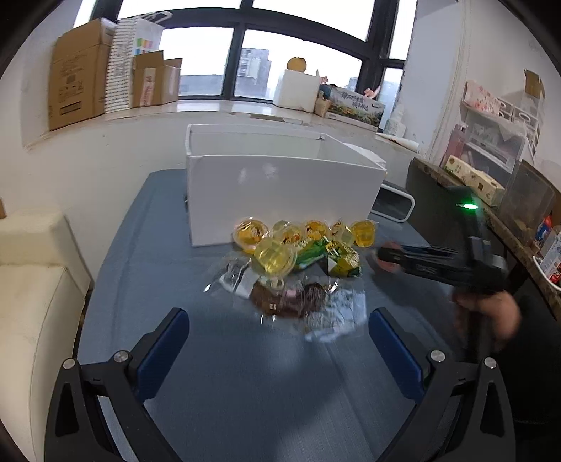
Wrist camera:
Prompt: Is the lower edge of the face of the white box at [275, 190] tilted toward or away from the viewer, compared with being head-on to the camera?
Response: away

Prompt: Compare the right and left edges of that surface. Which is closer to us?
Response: left

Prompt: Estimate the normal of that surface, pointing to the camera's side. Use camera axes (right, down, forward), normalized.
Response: [0.35, 0.61, -0.71]

